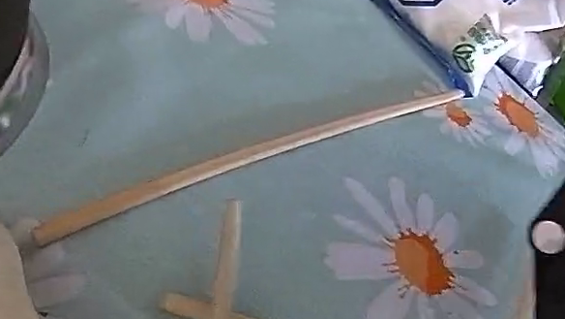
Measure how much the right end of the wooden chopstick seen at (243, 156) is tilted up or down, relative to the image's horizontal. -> Up by 19°.
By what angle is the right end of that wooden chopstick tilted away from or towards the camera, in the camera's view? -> Away from the camera by 45°.
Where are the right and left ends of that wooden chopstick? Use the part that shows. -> (460, 95) and (32, 240)
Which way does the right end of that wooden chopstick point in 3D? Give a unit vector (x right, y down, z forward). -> (0.71, -0.26, 0.66)
